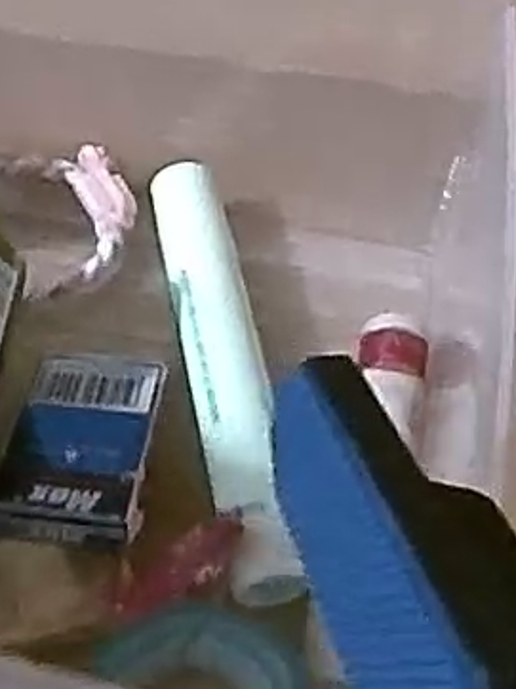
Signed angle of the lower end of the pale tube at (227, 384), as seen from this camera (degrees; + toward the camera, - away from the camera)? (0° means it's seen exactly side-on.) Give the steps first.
Ends: lower (272, 606); upper (176, 163)
Axis, upper to lower (right, down, forward): x=0.21, y=0.80, z=-0.56
Result: 34
